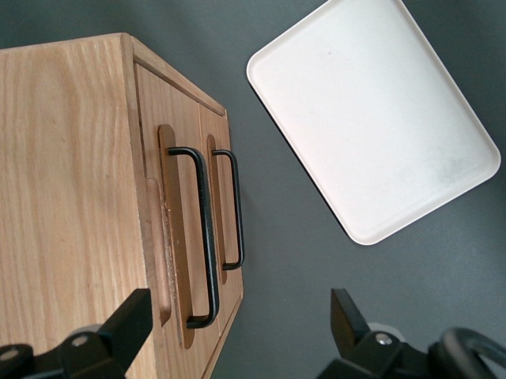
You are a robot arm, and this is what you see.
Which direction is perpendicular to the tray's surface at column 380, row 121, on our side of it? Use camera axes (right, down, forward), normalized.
x=-0.15, y=0.09, z=-0.98

